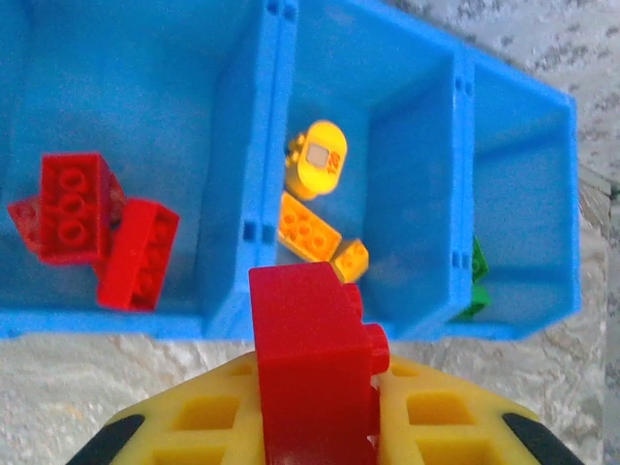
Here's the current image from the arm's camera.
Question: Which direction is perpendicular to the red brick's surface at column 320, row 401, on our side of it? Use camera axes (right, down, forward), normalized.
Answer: x=0.17, y=0.26, z=-0.95

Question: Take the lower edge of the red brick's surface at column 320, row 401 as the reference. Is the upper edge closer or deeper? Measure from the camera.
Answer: closer

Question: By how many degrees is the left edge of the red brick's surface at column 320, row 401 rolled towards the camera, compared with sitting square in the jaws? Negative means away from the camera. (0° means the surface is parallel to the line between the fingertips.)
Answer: 11

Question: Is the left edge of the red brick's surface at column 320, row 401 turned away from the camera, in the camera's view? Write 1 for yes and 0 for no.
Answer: 0

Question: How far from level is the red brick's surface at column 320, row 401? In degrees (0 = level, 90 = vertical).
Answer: 25°

